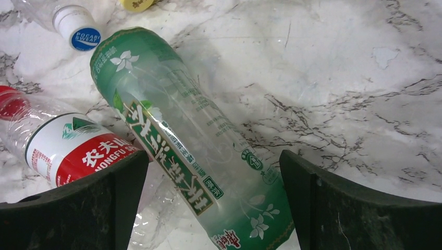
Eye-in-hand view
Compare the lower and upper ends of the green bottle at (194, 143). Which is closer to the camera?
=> lower
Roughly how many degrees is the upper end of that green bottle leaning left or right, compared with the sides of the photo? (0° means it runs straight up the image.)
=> left by 38°
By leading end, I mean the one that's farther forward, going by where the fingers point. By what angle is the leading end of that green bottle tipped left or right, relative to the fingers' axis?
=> left by 41°
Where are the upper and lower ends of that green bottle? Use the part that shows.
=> (110, 36) and (277, 249)
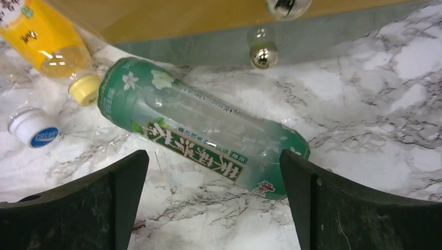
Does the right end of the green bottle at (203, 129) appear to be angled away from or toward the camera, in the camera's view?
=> toward
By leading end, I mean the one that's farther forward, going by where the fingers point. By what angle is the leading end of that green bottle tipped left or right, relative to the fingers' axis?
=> left by 65°
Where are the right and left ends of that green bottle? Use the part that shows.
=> (297, 178) and (103, 78)
